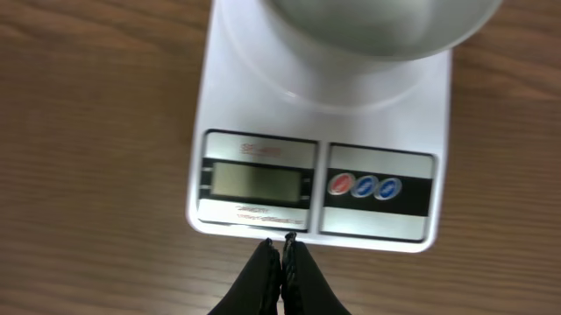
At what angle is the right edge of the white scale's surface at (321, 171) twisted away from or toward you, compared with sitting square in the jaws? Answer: 3° away.
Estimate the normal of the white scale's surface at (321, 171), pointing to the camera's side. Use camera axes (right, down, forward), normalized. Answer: [0.04, 0.01, -1.00]
